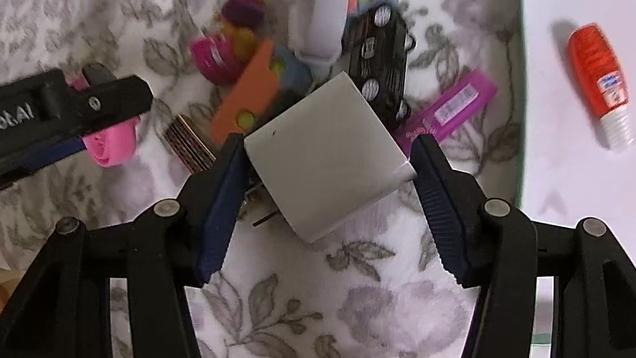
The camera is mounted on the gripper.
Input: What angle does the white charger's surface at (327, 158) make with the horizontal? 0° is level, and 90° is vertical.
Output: 10 deg
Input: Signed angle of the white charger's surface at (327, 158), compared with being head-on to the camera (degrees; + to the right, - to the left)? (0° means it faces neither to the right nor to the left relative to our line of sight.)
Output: -8
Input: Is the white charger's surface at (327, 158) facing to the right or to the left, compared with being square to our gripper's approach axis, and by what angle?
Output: left by 10 deg
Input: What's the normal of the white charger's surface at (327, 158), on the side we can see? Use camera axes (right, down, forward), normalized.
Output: [-0.17, 0.01, -0.99]
